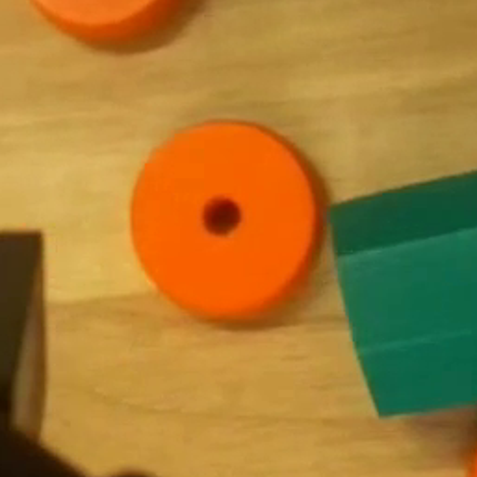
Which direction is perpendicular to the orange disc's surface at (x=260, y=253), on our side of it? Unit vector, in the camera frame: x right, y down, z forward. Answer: (-0.17, -0.10, -0.98)
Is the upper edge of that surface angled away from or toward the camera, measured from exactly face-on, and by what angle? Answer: away from the camera by 5 degrees
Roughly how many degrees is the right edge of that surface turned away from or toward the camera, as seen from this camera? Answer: toward the camera by 9 degrees
